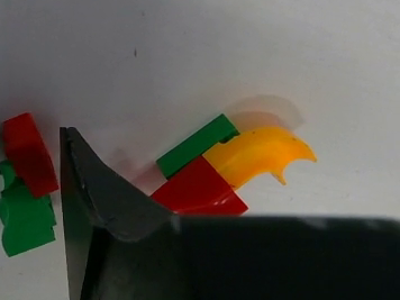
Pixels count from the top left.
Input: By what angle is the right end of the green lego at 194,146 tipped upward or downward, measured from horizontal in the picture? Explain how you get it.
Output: Ends: right 230,122; left 160,169
Result: up by 35°
